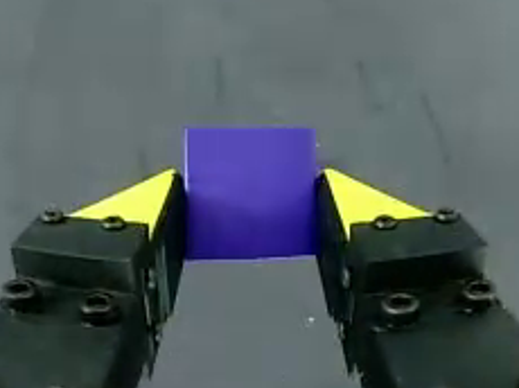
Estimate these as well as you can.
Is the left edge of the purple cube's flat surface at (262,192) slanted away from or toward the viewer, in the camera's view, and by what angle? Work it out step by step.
Normal (right, down, forward): x=0.06, y=0.15, z=-0.99
Result: toward the viewer by 4 degrees

